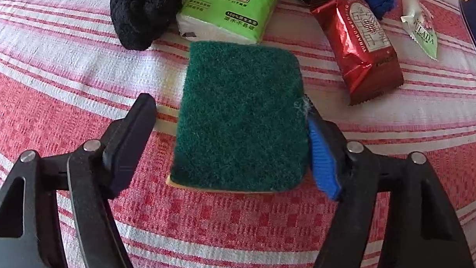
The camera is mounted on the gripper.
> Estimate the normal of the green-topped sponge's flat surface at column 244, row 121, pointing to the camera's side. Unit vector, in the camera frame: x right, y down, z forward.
x=0.09, y=-0.23, z=-0.97
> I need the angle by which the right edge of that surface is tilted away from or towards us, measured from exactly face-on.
7 degrees away
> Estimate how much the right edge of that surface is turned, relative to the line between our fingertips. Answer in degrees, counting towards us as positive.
-1
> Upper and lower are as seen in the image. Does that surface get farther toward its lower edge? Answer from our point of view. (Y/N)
N
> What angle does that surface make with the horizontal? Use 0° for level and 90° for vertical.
2 degrees
